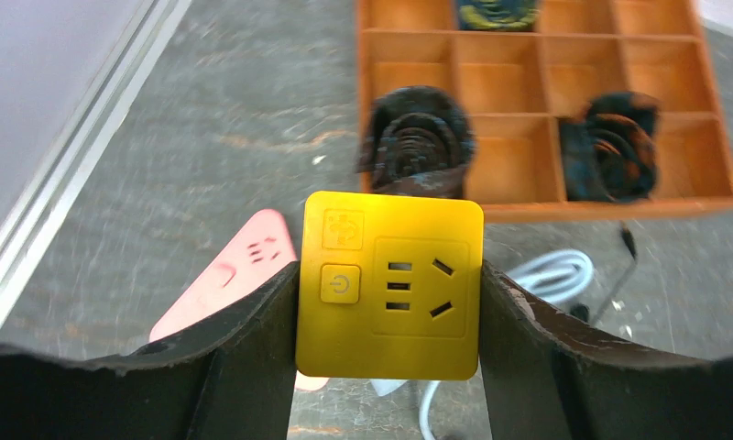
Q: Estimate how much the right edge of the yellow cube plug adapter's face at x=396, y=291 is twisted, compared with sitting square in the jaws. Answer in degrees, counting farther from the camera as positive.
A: 3
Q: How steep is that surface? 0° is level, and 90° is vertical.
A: 8 degrees
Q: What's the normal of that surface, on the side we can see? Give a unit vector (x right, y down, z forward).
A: x=-0.02, y=-0.09, z=-1.00
